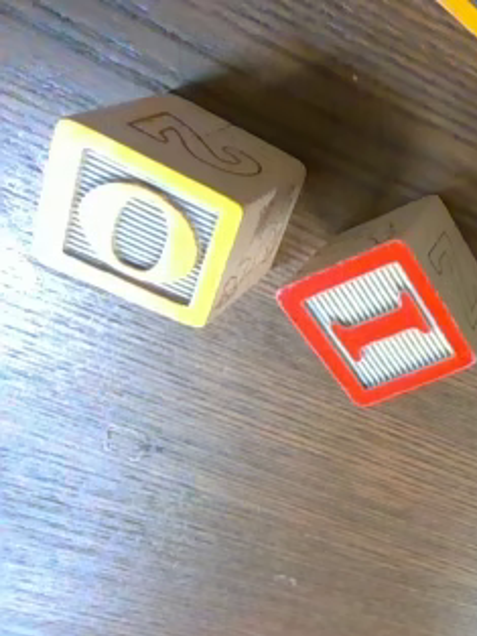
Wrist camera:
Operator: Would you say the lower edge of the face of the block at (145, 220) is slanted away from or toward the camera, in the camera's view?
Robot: Away
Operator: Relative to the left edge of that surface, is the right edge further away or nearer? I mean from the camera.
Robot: Nearer
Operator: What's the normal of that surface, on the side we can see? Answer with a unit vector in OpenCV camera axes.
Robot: (-0.42, 0.44, -0.79)
